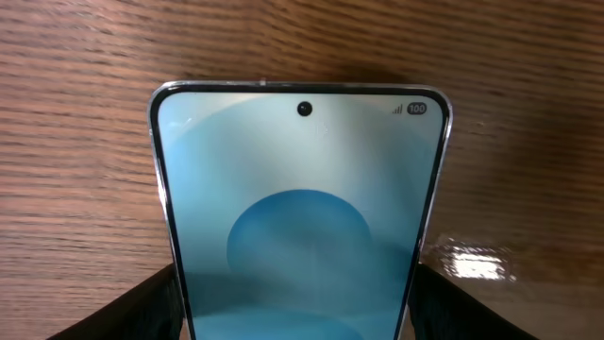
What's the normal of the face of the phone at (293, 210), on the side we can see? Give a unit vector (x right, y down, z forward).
x=0.06, y=0.37, z=-0.93
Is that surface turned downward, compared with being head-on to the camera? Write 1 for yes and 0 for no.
1
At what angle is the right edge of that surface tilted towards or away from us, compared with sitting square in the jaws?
away from us by 3°
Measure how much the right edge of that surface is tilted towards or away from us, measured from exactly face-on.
away from us by 2°
